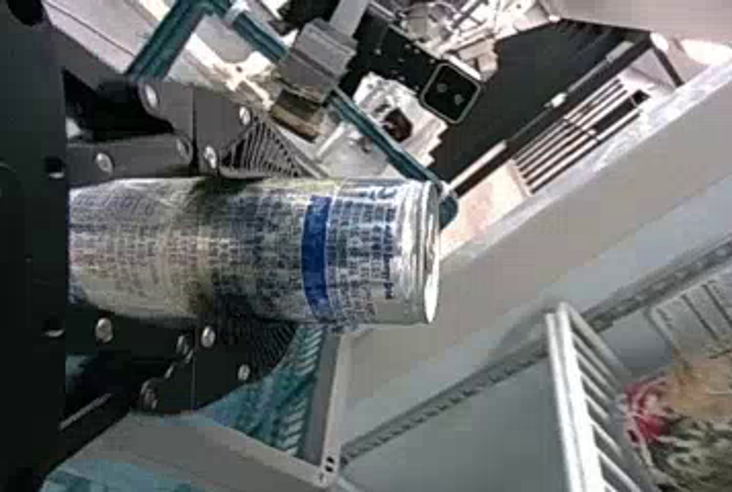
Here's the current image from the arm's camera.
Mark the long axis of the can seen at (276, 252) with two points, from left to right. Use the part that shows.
(66, 249) and (439, 254)
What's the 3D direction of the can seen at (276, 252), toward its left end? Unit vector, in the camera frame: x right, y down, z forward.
(-0.97, -0.01, 0.23)
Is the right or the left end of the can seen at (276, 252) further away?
the left end
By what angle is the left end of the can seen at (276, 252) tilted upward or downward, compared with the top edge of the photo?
upward by 1°
